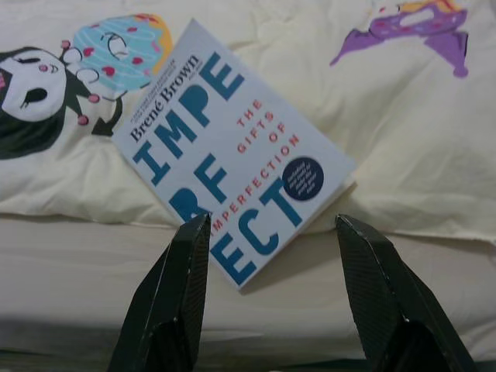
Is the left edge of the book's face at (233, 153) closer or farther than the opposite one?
Farther.
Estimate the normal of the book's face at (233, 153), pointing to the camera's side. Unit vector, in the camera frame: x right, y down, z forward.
[-0.38, -0.05, -0.93]
